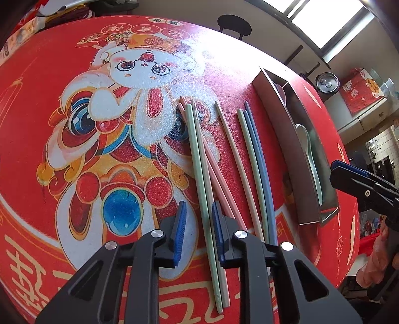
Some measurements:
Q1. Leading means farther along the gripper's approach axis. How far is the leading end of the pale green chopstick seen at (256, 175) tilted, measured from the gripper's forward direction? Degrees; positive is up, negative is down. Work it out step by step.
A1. Ends: upper (238, 109); lower (267, 243)
Axis, lower to upper (right, down, forward): x=-0.12, y=-0.93, z=0.34
Fingers: x=-0.02, y=-0.24, z=0.97
Result: 56

